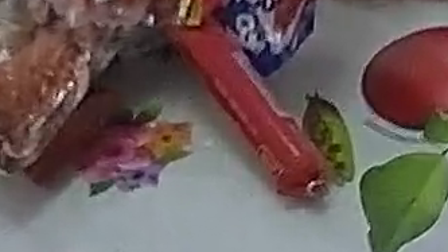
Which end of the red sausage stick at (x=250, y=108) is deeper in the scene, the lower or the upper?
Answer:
Upper
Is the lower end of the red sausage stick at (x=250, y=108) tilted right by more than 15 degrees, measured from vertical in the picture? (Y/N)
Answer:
Y
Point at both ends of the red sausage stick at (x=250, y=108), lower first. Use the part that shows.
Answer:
(x=317, y=196) and (x=183, y=20)
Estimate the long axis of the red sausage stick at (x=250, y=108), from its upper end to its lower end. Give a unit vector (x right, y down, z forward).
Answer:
x=0.48, y=0.66, z=-0.57
